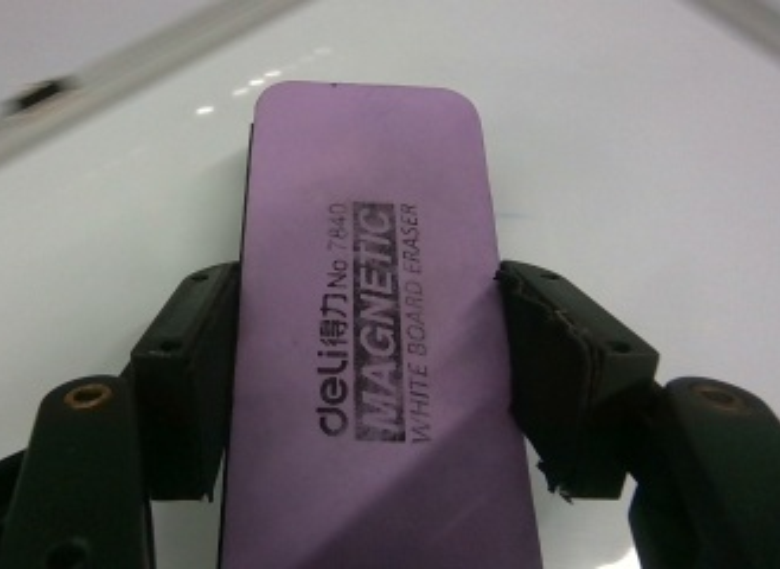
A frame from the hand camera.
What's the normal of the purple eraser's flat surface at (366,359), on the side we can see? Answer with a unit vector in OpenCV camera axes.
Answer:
[0.17, -0.39, -0.91]
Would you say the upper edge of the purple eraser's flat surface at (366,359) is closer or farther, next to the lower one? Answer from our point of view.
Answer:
farther
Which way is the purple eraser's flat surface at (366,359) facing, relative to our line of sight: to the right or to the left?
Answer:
right
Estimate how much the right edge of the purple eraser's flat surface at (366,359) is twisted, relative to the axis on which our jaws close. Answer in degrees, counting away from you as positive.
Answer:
3
